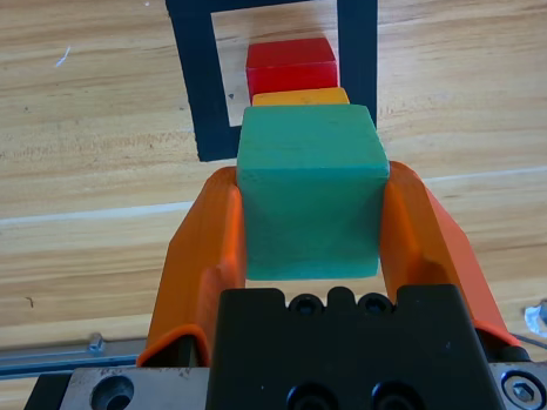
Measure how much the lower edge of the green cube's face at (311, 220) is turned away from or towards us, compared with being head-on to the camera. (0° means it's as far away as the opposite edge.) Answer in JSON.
{"direction": "away", "degrees": 39}

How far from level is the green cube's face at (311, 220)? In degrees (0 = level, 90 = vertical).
2°

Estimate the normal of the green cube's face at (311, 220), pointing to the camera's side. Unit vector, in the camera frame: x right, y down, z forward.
(-0.02, 0.60, -0.80)

